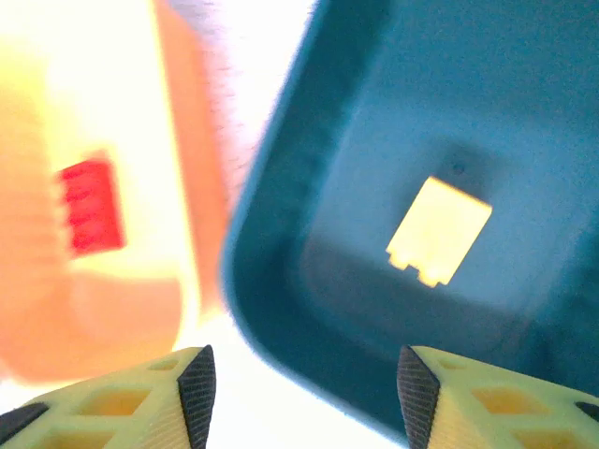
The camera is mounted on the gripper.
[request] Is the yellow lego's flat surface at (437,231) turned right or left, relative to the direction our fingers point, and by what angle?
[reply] left by 19°
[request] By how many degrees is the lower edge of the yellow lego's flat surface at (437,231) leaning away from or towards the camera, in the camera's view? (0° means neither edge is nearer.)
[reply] towards by 1°
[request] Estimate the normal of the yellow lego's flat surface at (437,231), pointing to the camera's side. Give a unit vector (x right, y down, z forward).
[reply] [-0.30, -0.04, -0.95]
